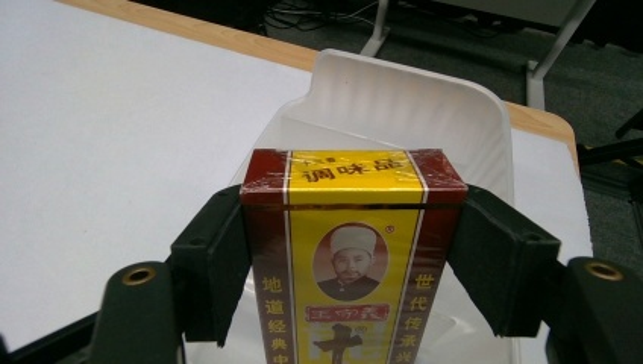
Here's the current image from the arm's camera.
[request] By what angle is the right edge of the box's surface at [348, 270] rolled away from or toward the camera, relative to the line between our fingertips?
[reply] 0°
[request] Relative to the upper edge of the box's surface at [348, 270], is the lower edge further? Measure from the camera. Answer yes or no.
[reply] yes
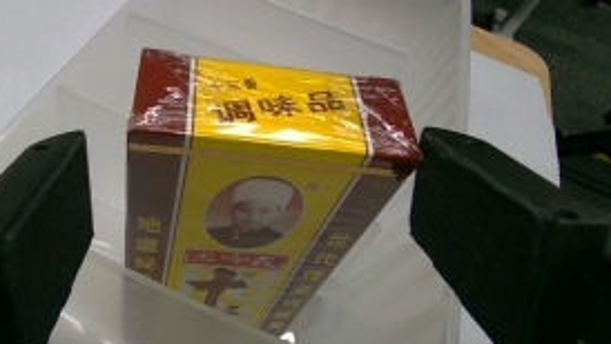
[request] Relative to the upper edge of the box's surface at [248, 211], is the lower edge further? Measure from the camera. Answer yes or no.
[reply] yes
